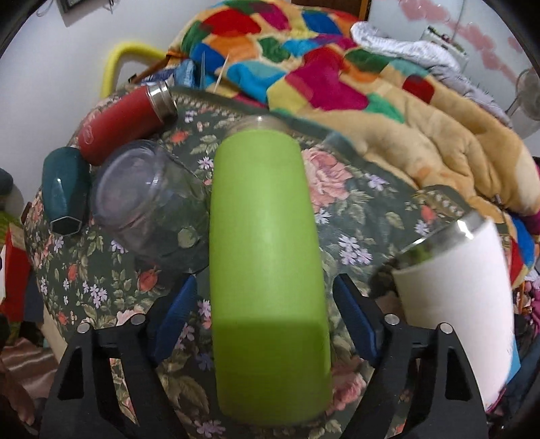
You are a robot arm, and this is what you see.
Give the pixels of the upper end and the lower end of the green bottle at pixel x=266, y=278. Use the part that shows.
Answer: x=255, y=126 and x=276, y=426
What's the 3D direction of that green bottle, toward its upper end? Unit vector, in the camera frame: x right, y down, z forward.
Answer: (-0.08, -0.92, 0.38)
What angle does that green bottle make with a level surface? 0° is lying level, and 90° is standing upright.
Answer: 2°
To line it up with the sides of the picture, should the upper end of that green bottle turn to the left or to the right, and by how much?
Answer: Turn it 4° right
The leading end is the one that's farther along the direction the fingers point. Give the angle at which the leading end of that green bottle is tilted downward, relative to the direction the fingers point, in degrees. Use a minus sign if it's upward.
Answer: -54
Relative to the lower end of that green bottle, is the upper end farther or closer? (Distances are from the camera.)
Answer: Farther
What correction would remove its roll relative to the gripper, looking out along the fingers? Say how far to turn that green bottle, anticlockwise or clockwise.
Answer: Turn it 5° clockwise
